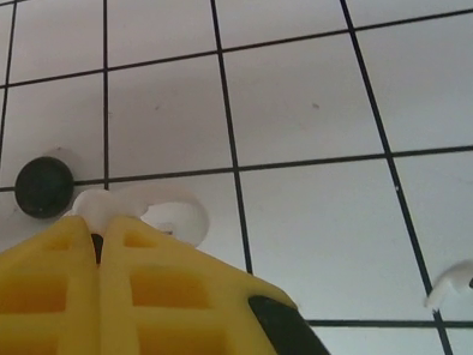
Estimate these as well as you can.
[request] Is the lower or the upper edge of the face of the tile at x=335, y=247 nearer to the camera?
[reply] Lower
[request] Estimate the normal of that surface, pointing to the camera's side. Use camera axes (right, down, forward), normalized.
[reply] x=-0.07, y=-0.26, z=-0.96
